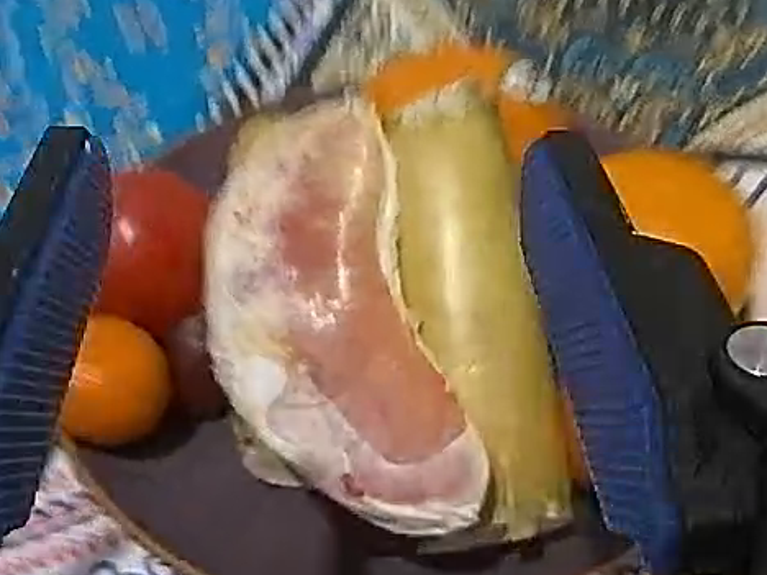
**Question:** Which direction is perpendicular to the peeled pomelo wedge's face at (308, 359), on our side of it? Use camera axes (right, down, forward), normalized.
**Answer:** (-0.16, -0.40, -0.90)

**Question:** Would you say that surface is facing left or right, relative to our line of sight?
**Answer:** left

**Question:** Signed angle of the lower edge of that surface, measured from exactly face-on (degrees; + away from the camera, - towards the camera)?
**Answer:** -20

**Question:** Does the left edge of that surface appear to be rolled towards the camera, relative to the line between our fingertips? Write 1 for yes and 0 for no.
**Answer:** 0

